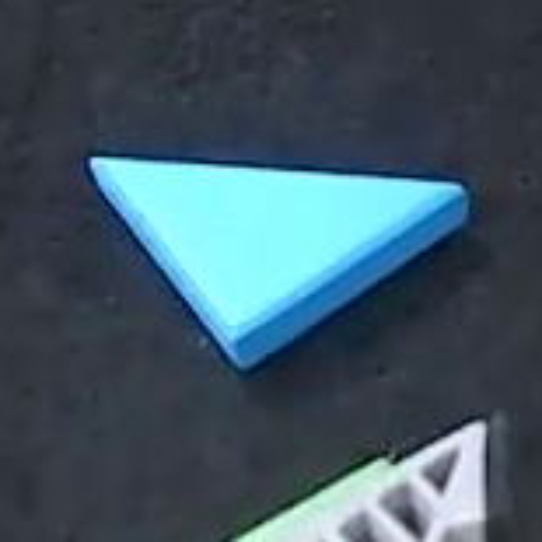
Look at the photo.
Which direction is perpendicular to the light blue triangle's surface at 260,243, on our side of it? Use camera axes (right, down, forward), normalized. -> [-0.22, -0.53, -0.82]
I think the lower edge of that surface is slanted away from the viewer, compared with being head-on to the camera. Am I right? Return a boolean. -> false
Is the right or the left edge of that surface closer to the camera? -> the right edge
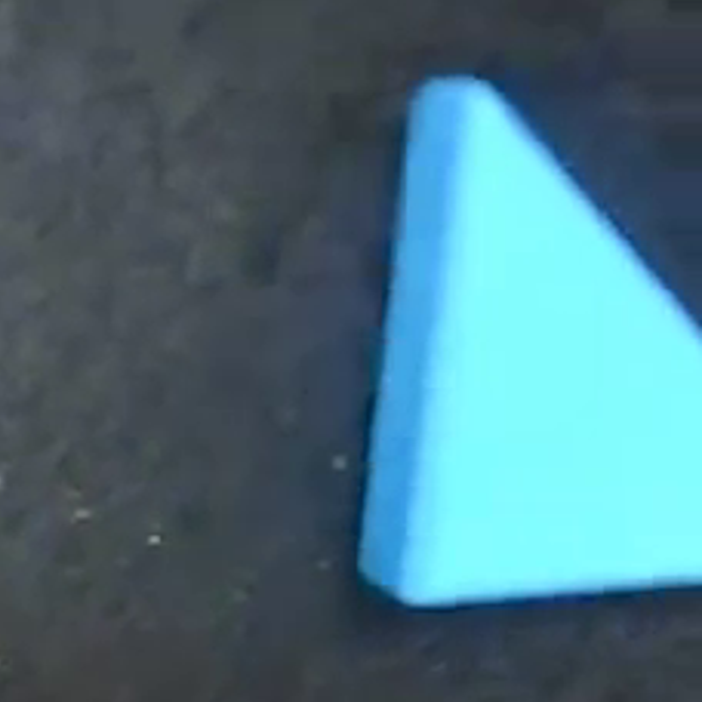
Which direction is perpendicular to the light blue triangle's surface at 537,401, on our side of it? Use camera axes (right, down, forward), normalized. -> [0.42, 0.15, -0.90]
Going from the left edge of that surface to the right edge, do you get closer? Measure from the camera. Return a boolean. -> false
